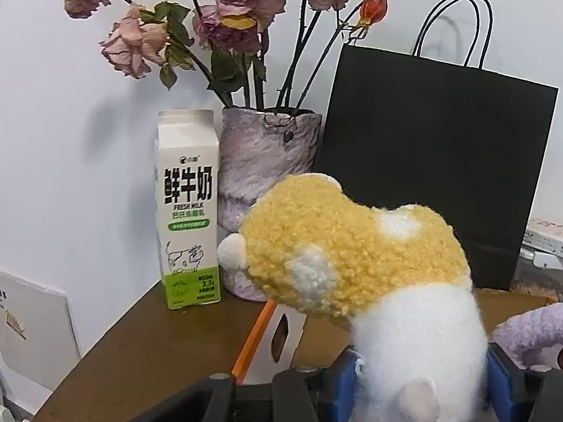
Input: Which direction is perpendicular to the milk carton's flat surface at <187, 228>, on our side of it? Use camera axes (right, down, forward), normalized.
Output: (0.36, 0.28, -0.89)
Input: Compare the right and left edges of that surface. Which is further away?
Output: The right edge
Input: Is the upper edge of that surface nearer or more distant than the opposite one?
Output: Nearer
